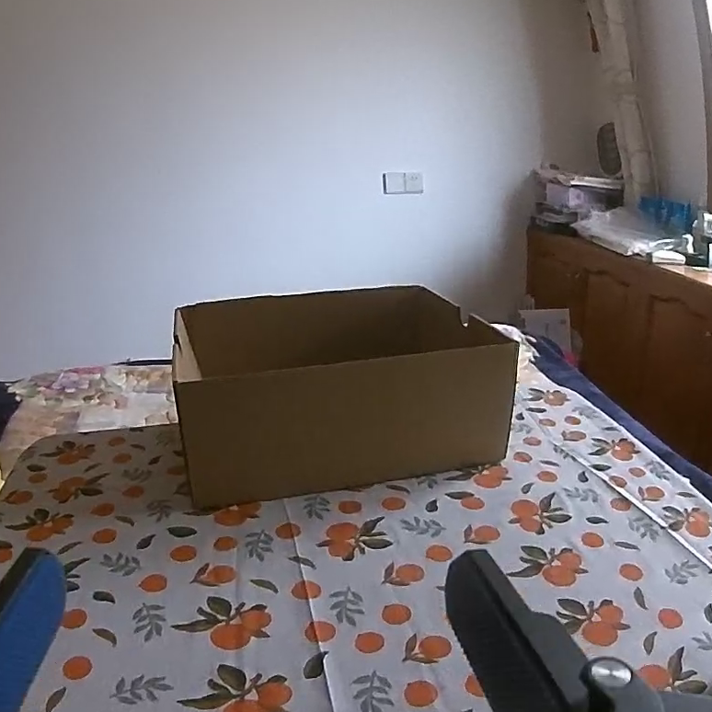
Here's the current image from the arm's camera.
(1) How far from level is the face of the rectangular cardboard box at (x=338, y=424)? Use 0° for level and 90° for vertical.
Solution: 87°
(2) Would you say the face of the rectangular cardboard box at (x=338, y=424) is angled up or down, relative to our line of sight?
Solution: down
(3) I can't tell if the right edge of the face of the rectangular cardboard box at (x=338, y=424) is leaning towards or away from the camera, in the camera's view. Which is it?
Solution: away
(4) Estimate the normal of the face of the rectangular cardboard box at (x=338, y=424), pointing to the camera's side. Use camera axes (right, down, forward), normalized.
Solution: x=0.30, y=0.37, z=-0.88
